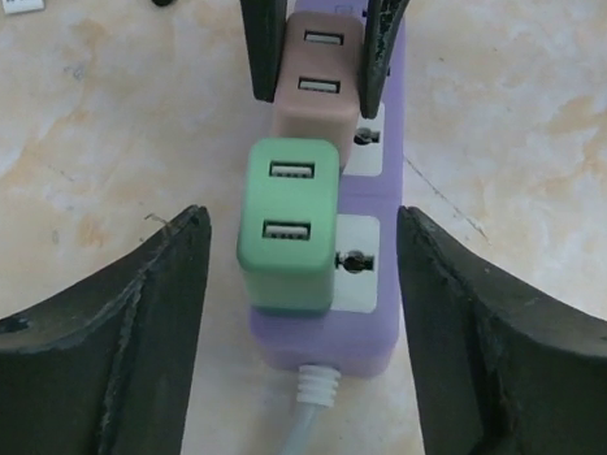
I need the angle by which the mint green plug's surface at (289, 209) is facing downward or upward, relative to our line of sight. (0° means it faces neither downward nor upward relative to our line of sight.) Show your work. Normal (right, down, forward): [-0.01, -0.37, -0.93]
Result: Up by 24 degrees
